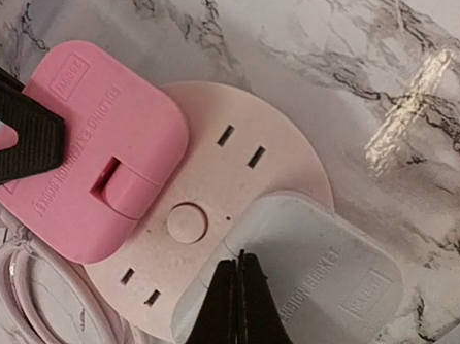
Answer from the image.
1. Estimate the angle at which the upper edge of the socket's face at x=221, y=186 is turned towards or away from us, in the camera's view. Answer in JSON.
{"direction": "towards", "degrees": 6}
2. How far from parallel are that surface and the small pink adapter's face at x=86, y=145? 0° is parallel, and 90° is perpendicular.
14 degrees
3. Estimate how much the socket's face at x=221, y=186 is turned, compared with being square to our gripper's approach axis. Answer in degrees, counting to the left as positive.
15
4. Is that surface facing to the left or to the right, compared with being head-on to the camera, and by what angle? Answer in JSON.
{"direction": "left", "degrees": 13}
